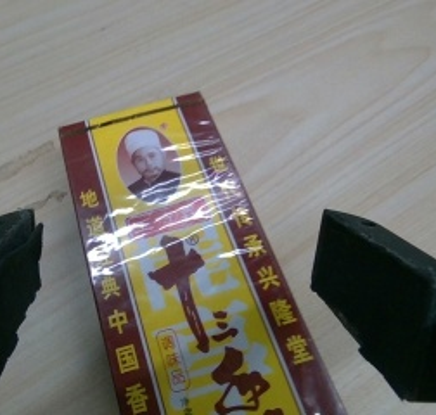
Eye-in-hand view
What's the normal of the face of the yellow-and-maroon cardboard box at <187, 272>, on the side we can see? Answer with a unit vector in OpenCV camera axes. (0.11, -0.39, -0.92)
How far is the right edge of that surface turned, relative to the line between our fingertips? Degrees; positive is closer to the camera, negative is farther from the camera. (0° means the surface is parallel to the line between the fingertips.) 4
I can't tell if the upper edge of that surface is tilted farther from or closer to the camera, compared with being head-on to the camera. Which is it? farther
